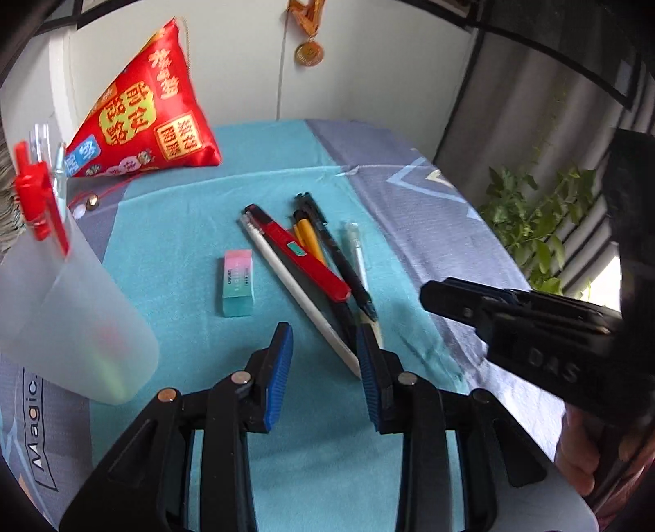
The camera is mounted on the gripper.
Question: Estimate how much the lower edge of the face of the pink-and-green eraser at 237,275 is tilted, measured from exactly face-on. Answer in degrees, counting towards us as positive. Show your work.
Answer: Normal (right, down, forward): [0.13, -0.62, -0.77]
Result: 37

